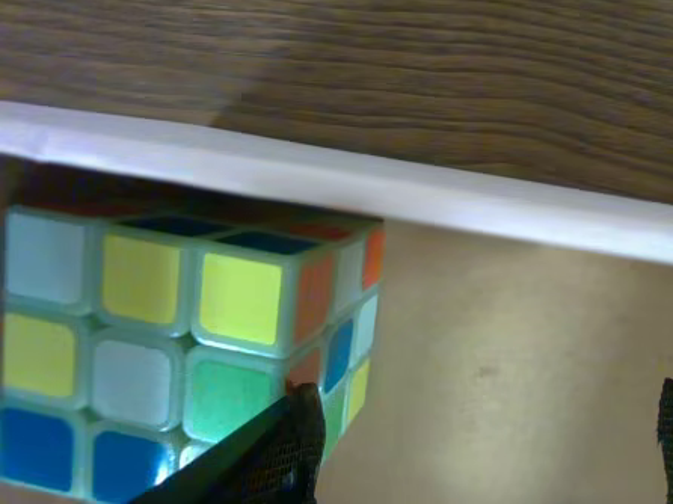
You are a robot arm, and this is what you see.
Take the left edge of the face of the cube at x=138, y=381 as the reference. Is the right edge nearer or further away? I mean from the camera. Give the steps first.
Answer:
Normal (right, down, forward): [-0.36, 0.15, -0.92]
Result: Nearer.
